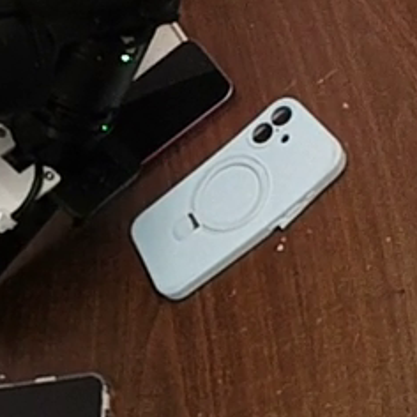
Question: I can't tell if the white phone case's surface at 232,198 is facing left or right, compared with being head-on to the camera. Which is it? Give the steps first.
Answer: Normal (right, down, forward): (-0.44, -0.47, -0.77)
Result: left

